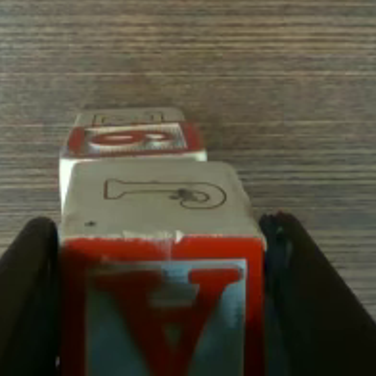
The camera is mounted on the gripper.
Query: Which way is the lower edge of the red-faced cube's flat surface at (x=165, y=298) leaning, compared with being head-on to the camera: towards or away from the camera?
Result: away from the camera
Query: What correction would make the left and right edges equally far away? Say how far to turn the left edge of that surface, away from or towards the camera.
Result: turn it 4° away from the camera
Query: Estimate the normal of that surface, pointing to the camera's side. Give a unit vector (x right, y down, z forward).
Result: (0.09, 0.24, -0.97)
